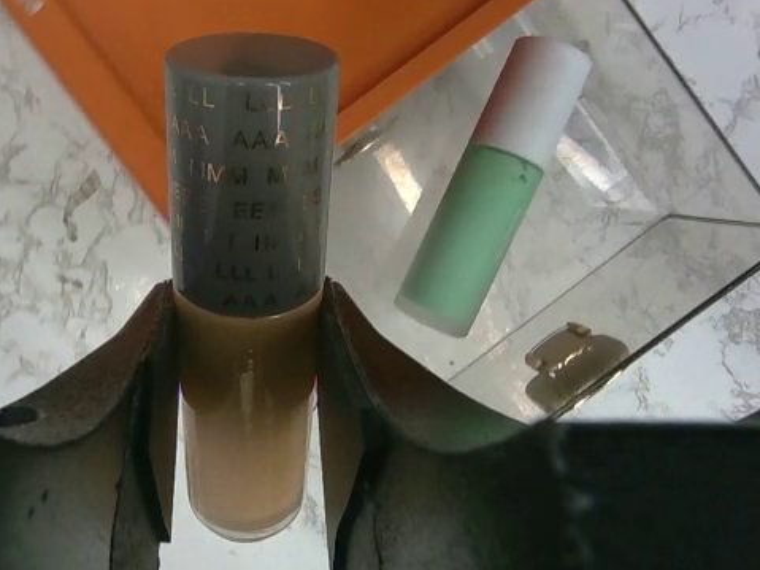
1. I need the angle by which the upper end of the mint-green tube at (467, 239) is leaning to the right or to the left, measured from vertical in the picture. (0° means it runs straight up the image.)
Right by 25 degrees.
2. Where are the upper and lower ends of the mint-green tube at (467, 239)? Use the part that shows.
(507, 151) and (427, 324)
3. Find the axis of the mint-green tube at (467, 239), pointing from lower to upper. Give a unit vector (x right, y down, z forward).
(0.42, -0.90, -0.11)
